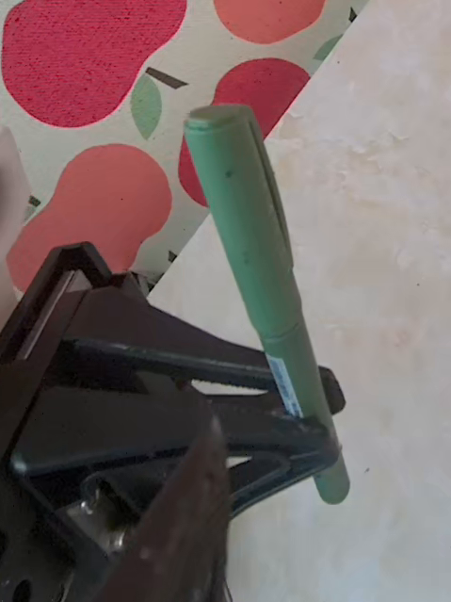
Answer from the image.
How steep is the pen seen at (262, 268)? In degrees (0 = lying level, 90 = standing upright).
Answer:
56 degrees.
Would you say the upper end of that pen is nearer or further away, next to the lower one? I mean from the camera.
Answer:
Nearer.
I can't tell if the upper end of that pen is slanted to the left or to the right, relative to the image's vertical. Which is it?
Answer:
Left.
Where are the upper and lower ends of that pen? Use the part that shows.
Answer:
(212, 104) and (317, 448)
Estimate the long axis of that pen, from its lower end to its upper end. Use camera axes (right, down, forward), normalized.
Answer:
x=-0.27, y=-0.65, z=-0.71
